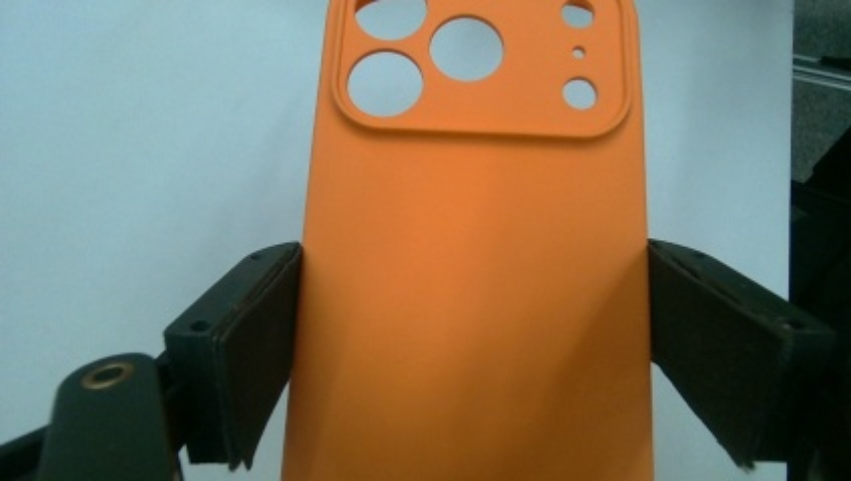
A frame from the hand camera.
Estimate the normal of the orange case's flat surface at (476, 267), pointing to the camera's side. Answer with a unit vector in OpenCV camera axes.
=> (-0.01, -0.16, -0.99)
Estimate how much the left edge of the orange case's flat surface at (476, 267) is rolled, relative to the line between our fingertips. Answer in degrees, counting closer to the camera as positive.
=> 0
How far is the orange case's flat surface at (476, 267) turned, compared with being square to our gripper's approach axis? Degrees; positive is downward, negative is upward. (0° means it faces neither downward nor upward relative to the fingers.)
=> -27
